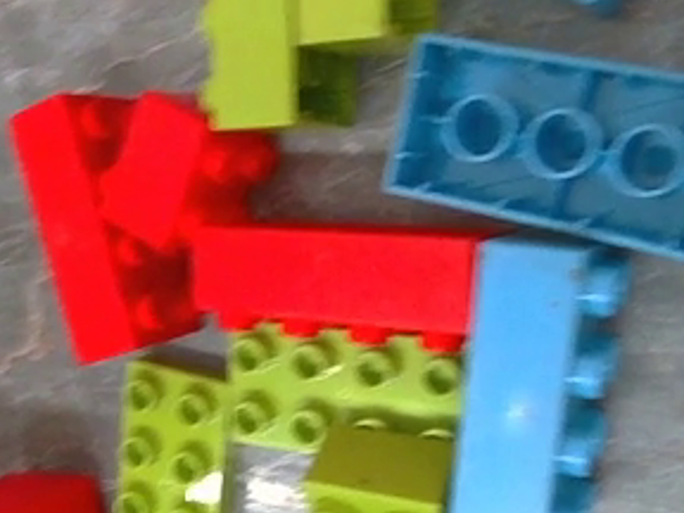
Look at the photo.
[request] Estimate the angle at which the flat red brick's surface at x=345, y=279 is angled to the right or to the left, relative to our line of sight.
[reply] left by 23 deg
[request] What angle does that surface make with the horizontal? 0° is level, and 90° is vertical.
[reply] 2 deg
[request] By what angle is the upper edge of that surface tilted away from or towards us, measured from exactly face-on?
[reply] towards by 9 deg
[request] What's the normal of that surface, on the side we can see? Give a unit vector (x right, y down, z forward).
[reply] (-0.39, 0.12, -0.91)
